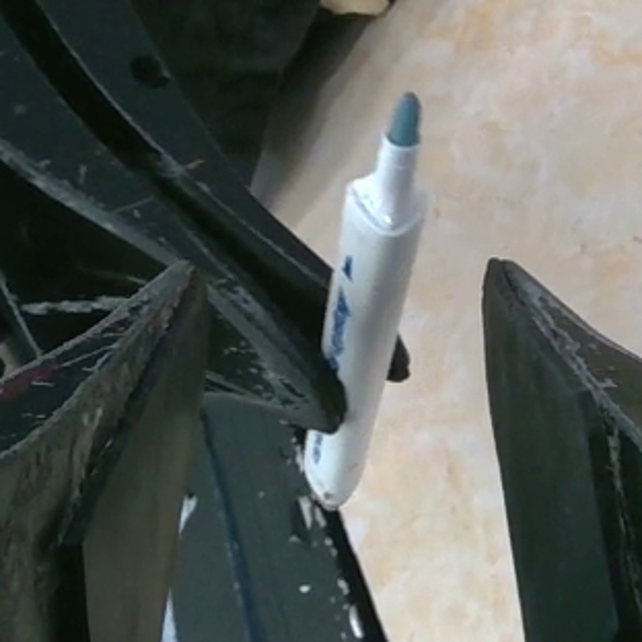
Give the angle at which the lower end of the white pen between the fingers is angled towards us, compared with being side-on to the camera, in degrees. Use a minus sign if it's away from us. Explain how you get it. Ends: lower 336,510; upper 402,92
Axis, upper to lower (right, down, forward): (-0.07, 0.63, 0.77)
Result: -52
